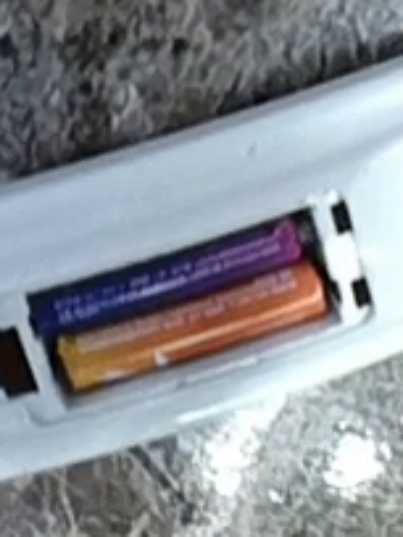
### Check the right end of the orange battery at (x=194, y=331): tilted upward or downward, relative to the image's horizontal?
Upward.

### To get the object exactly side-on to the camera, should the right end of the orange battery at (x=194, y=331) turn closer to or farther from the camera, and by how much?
Turn it 2 degrees farther from the camera.

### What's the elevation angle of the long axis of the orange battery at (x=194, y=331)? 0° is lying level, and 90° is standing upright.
2 degrees.

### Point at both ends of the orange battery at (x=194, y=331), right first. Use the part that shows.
(x=323, y=287) and (x=62, y=368)

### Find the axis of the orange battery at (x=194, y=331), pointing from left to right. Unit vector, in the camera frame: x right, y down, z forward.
[0.95, -0.31, 0.00]

